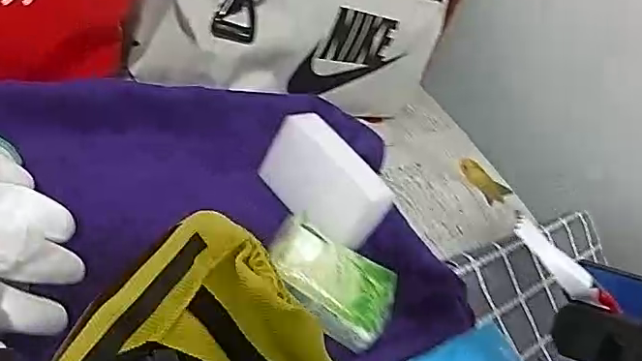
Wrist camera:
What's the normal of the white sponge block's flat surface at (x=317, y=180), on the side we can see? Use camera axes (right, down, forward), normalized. x=-0.56, y=0.10, z=-0.82
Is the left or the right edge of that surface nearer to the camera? right
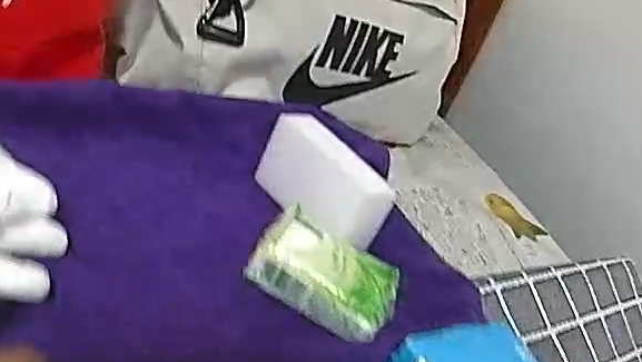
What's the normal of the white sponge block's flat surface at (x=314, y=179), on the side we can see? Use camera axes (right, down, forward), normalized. x=-0.60, y=0.00, z=-0.80
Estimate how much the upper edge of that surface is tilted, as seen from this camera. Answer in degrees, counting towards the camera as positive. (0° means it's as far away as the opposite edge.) 0
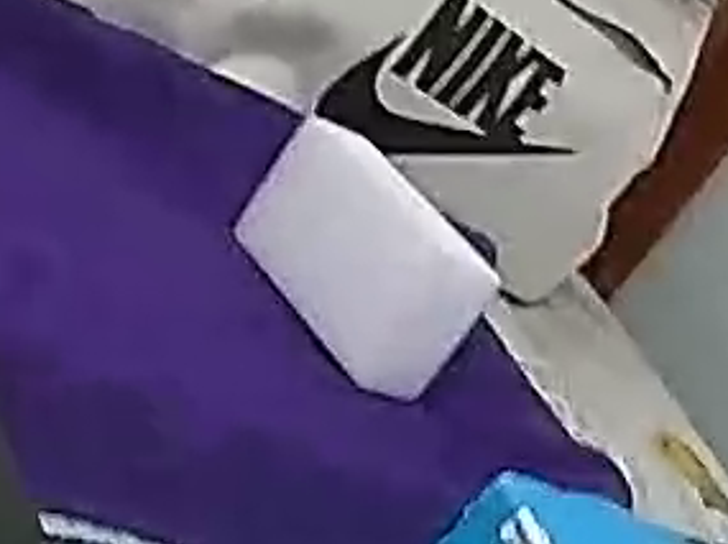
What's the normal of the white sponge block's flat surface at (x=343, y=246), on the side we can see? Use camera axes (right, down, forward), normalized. x=-0.55, y=-0.25, z=-0.80
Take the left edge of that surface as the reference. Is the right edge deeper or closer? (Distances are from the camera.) closer
